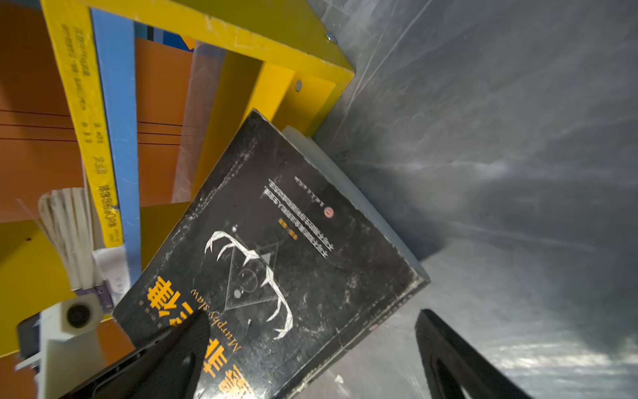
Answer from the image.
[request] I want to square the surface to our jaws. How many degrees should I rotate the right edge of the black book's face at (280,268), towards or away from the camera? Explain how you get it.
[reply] Normal (right, down, forward): x=-0.33, y=0.05, z=-0.94
Line between the fingertips: x=1.00, y=0.00, z=0.04
Result: turn it away from the camera by 22°
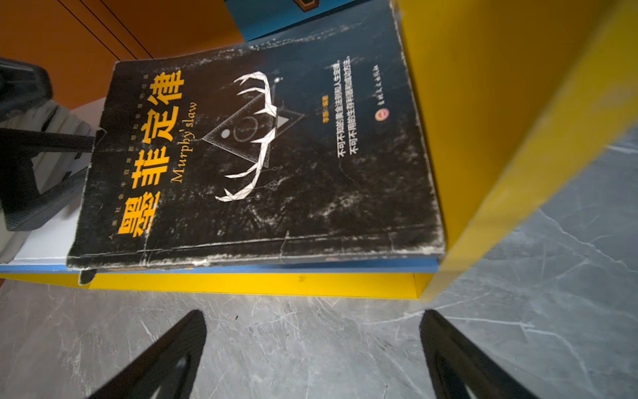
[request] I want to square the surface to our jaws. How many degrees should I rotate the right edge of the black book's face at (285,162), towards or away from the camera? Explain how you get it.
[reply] Normal (right, down, forward): x=-0.30, y=-0.34, z=-0.89
Line between the fingertips: x=1.00, y=0.00, z=0.04
Result: turn it away from the camera by 20°
